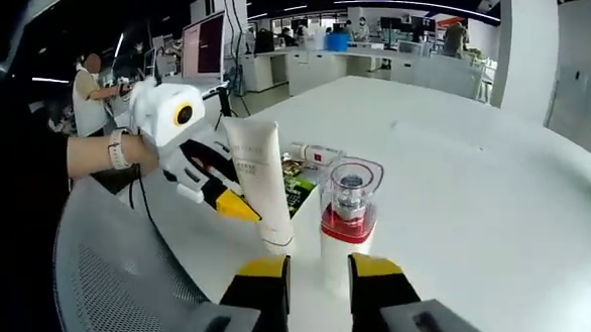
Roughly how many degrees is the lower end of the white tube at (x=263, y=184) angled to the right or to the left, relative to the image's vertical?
Right by 14°.
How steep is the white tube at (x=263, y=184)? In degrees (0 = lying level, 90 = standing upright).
83°.
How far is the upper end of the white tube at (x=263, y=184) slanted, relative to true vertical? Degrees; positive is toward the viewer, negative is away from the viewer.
-7
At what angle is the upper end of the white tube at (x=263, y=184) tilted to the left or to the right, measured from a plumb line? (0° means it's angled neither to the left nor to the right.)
Right by 1°.
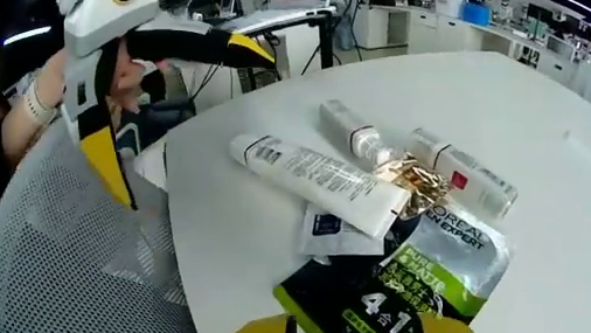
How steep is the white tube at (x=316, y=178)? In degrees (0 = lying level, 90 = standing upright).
5°.
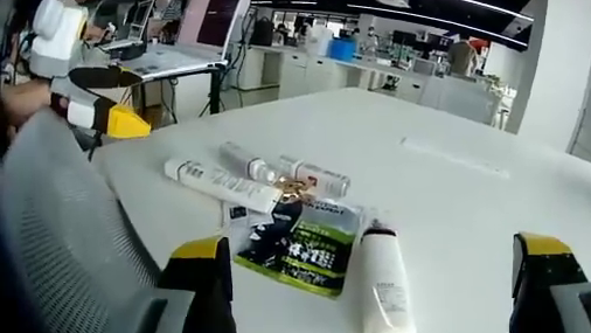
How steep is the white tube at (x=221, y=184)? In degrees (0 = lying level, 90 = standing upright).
5°.
